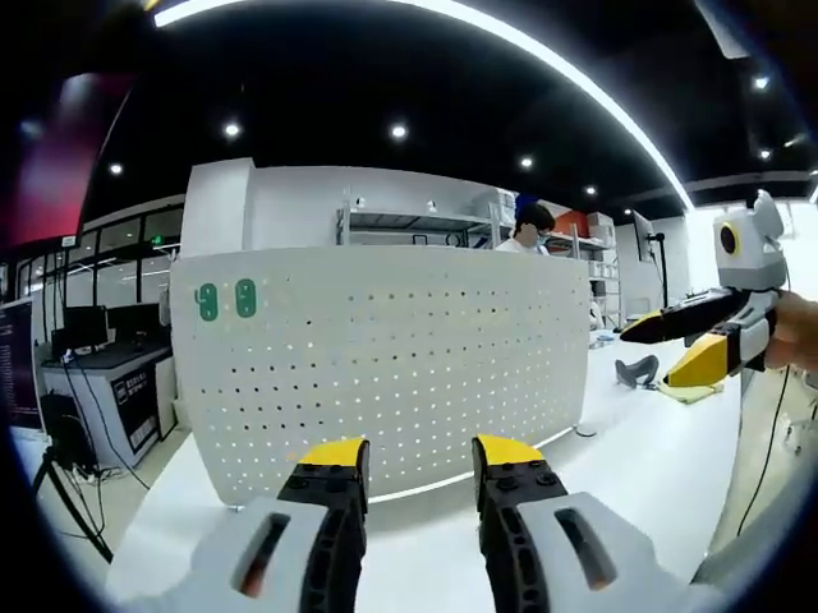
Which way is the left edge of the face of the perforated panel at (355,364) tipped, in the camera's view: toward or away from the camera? toward
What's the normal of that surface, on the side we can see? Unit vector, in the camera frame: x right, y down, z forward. [0.33, 0.02, -0.94]
